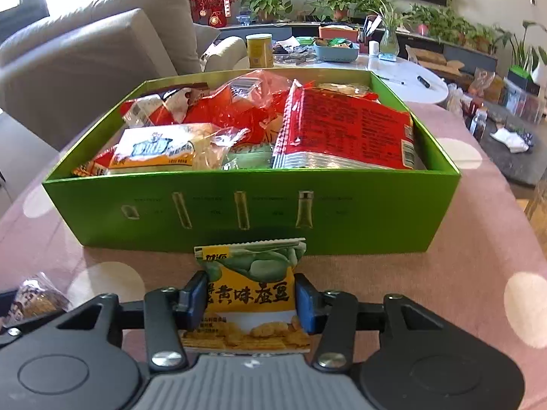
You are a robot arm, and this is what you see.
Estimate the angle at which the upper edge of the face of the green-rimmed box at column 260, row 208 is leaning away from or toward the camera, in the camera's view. toward the camera by 43°
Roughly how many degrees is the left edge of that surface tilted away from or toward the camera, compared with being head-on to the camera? away from the camera by 6°
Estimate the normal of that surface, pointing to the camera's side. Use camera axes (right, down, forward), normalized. [-0.04, 0.67, -0.74]
